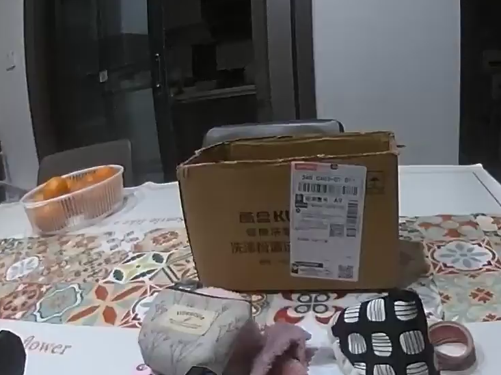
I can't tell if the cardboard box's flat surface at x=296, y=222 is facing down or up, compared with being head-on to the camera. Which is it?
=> Down.
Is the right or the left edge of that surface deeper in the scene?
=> Left.
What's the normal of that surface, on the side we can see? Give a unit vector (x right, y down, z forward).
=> x=-0.29, y=0.30, z=-0.91
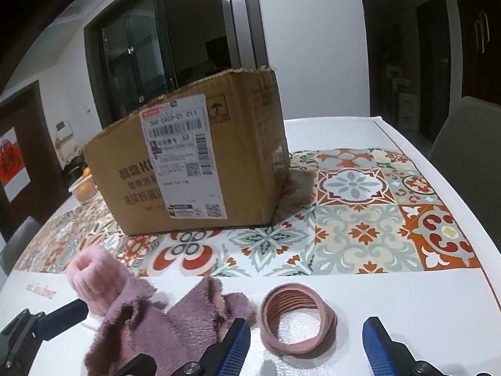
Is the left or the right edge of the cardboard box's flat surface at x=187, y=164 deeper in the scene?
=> Left.
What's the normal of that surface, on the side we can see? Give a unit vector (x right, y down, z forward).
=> x=-0.27, y=0.49, z=-0.83
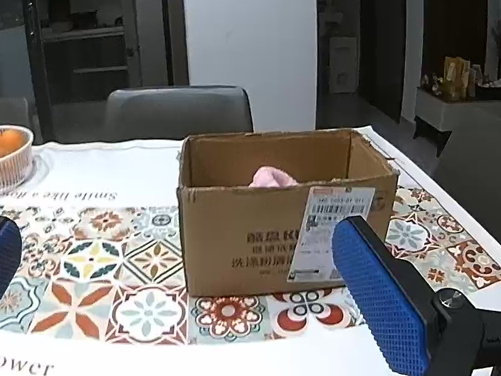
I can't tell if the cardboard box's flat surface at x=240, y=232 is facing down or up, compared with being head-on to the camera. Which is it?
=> Down.
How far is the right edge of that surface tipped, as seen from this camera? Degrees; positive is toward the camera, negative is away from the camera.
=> -5
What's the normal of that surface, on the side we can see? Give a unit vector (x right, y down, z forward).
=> x=0.10, y=0.49, z=-0.87
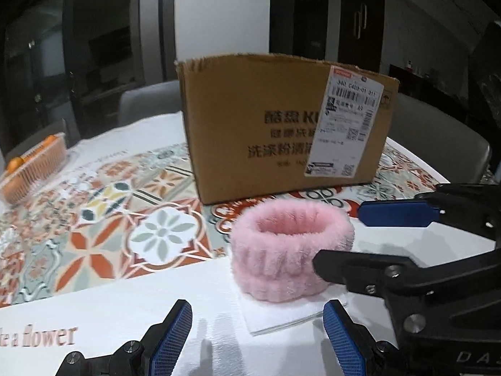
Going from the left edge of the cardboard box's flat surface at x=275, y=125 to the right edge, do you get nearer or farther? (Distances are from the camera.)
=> Farther.
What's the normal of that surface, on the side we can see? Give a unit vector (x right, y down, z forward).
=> x=0.25, y=0.54, z=-0.81
